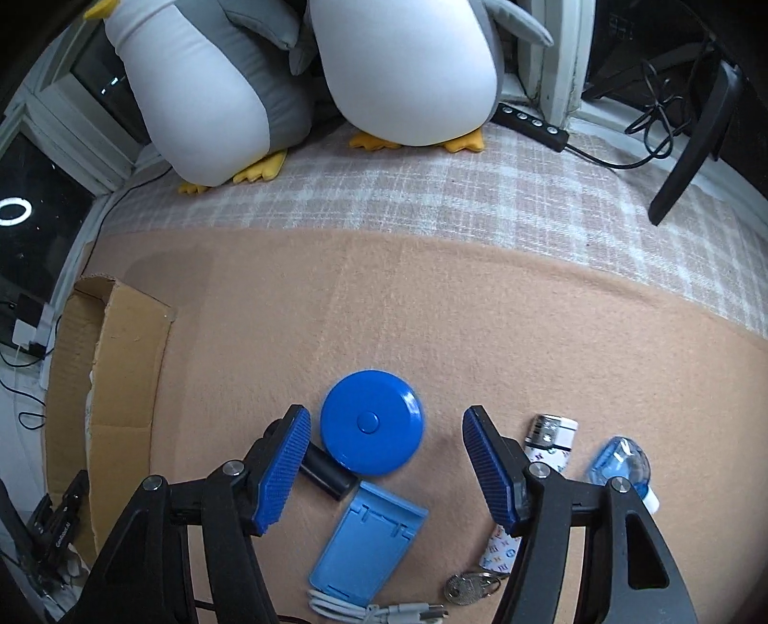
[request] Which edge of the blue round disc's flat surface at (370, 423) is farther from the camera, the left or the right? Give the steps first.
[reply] Normal (right, down, forward): (-0.21, -0.33, -0.92)
Result: the left edge
